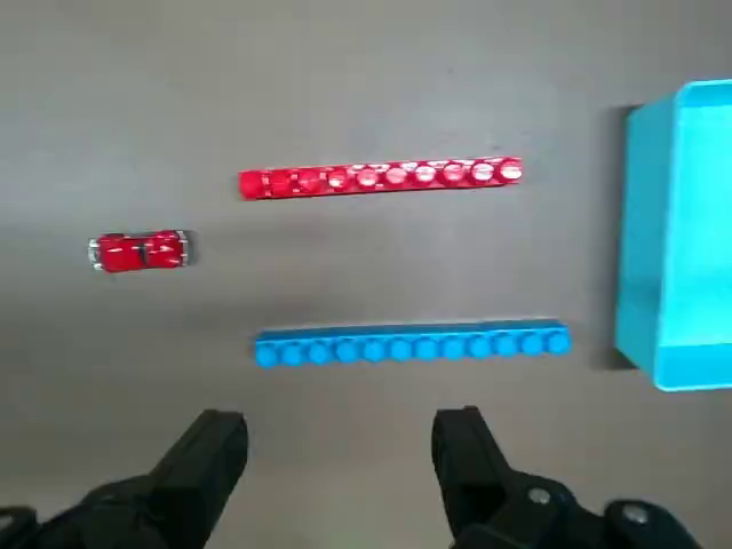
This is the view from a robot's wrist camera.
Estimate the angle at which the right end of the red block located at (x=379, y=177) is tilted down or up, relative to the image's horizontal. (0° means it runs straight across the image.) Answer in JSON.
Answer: {"direction": "up", "degrees": 3}
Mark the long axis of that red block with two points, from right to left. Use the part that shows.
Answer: (x=522, y=170) and (x=239, y=185)
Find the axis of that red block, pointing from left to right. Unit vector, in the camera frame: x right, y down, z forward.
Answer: [1.00, -0.05, -0.02]
